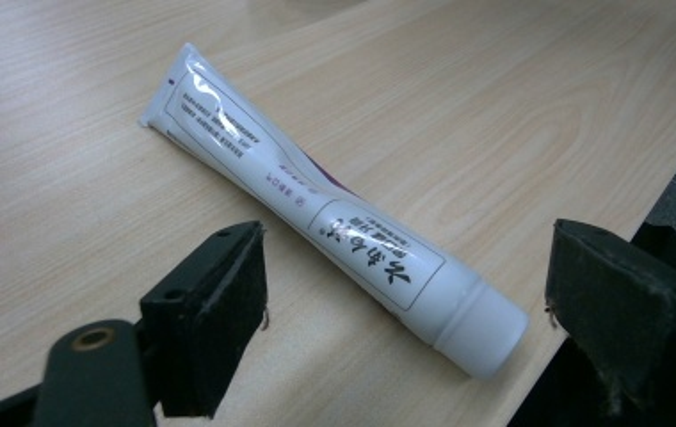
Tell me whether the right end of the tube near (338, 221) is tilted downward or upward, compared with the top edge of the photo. Down
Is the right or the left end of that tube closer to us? Right
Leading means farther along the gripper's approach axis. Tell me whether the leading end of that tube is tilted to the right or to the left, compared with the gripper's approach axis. Left
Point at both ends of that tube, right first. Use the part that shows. (510, 354) and (155, 79)
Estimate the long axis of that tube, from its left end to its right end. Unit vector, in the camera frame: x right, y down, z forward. x=0.72, y=0.55, z=-0.43
